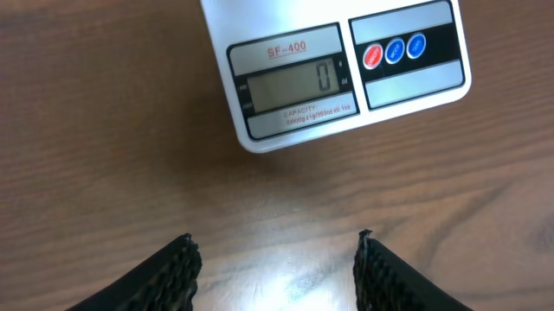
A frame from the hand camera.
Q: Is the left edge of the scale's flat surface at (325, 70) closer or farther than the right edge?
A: Closer
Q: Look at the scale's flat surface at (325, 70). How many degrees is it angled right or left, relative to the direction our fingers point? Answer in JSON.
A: {"direction": "right", "degrees": 8}
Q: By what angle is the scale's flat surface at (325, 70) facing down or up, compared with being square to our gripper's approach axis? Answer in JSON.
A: {"direction": "up", "degrees": 23}
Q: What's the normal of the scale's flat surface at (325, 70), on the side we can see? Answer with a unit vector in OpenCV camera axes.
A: (0.12, 0.05, -0.99)
